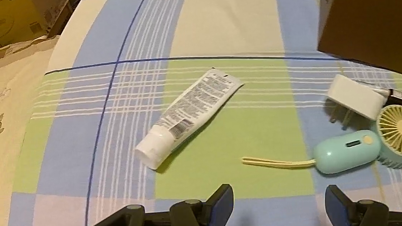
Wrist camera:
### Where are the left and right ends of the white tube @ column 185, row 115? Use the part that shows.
column 140, row 160 and column 232, row 72

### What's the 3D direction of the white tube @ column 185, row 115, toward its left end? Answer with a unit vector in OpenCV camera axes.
x=-0.58, y=0.57, z=-0.58

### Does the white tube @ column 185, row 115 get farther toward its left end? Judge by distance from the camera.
No.

